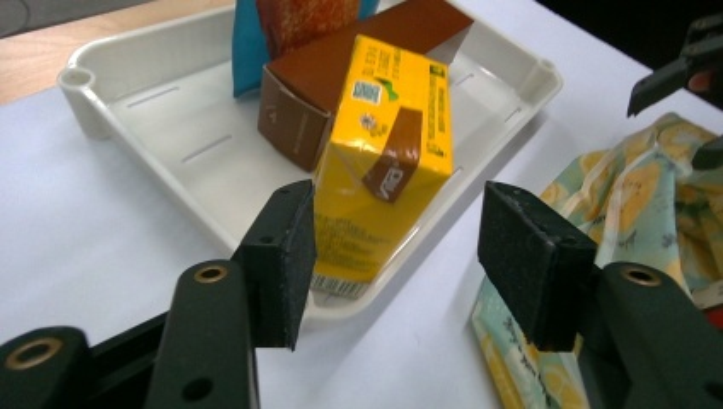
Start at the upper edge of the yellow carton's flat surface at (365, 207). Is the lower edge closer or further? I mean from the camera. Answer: further
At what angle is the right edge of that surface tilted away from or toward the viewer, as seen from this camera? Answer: 9 deg toward
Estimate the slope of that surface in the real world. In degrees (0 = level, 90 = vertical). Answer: 87 deg
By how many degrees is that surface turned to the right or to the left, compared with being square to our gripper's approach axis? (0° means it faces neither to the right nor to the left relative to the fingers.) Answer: 7 deg left
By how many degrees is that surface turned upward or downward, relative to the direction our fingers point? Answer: 33 deg down
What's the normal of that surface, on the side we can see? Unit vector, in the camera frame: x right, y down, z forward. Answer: [-0.11, 0.77, -0.63]
